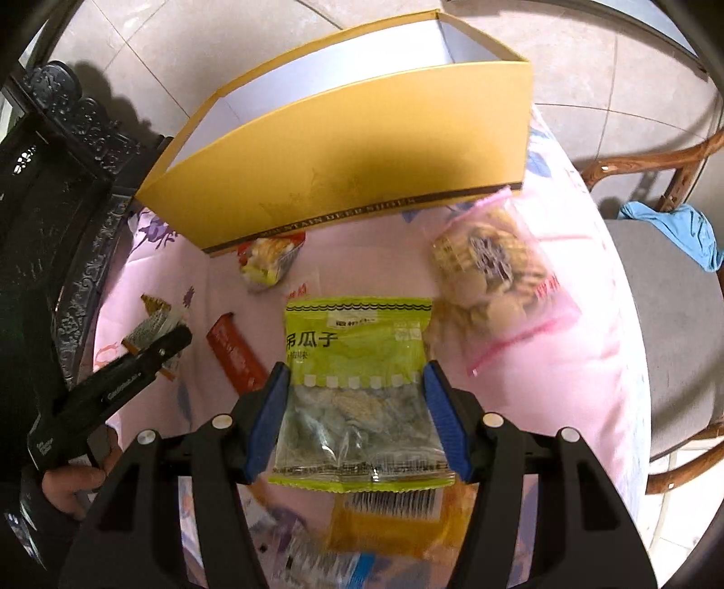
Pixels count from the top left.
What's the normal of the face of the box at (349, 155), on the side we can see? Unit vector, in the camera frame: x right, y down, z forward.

[-0.02, 0.92, -0.40]

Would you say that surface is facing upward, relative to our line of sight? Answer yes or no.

no

